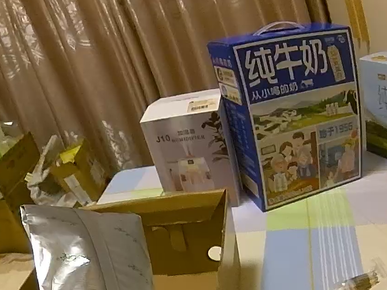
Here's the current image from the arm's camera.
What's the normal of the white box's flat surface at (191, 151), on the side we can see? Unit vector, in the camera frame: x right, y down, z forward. (-0.18, 0.41, -0.89)
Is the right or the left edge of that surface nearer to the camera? right
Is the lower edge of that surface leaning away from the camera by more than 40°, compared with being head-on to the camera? no
